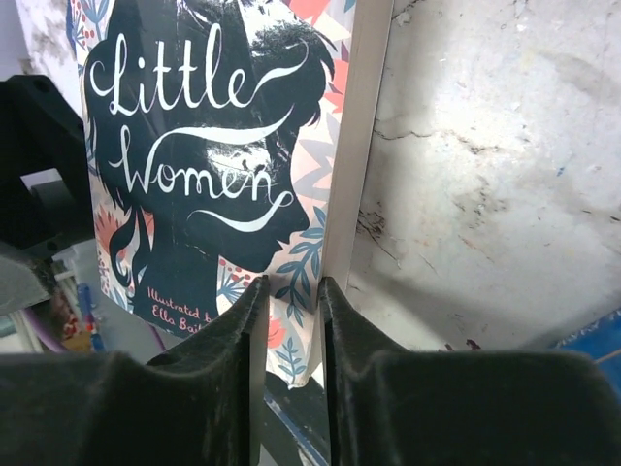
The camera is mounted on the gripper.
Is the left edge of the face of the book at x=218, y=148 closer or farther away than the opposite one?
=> Farther away.
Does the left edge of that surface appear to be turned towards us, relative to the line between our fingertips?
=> No.
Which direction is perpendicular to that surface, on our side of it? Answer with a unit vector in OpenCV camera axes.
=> x=-0.50, y=0.25, z=-0.83
